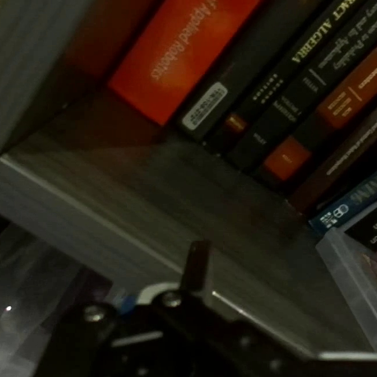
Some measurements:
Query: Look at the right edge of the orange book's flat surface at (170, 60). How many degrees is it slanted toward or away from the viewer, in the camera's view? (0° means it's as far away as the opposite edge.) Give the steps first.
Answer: Normal (right, down, forward): [-0.04, 0.41, -0.91]
Result: 4 deg toward
